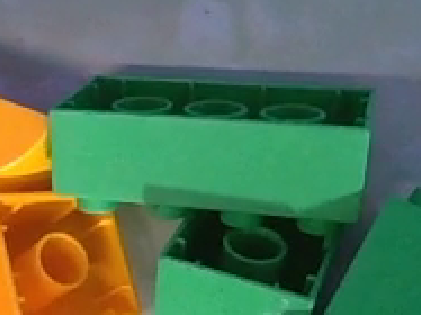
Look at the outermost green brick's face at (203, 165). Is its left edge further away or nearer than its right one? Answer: Further away.
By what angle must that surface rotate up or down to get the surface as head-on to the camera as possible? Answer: Turn it 16° up.
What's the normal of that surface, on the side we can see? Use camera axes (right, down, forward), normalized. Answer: (-0.19, 0.26, -0.95)
